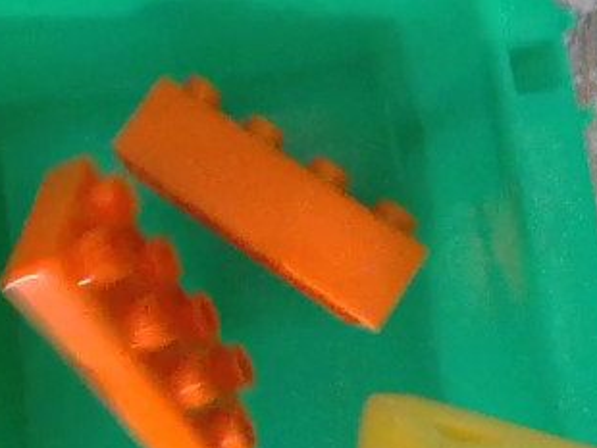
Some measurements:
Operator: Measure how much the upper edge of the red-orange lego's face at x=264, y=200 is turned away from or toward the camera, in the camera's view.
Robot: 3° away.
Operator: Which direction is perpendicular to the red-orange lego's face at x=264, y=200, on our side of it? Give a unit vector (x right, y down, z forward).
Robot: x=0.05, y=-0.02, z=-1.00
